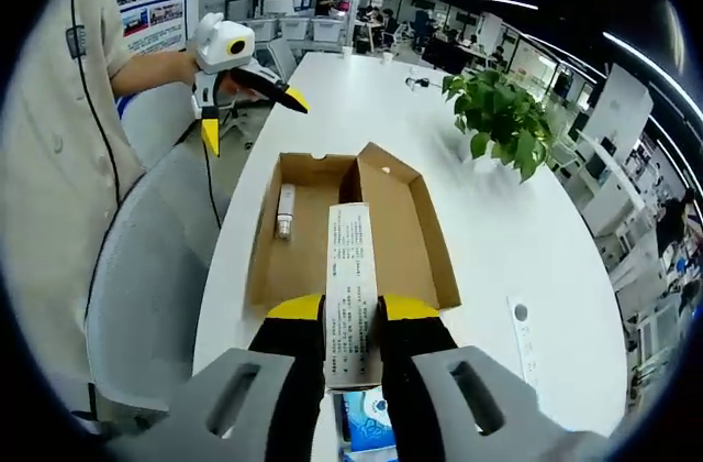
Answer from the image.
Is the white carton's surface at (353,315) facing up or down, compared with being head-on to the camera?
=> Up
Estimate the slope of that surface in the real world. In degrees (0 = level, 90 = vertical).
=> 9°
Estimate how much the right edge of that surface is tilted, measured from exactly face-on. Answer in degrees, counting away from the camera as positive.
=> 0
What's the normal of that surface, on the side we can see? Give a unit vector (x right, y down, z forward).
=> [-0.01, -0.61, -0.79]
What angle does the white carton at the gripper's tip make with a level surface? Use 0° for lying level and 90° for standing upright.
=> 4°
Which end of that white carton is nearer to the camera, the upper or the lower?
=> Lower
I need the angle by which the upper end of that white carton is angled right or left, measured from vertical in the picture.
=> 0°
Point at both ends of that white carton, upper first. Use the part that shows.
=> (351,202) and (352,391)
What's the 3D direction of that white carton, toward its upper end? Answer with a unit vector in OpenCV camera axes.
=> [0.00, -0.79, 0.61]
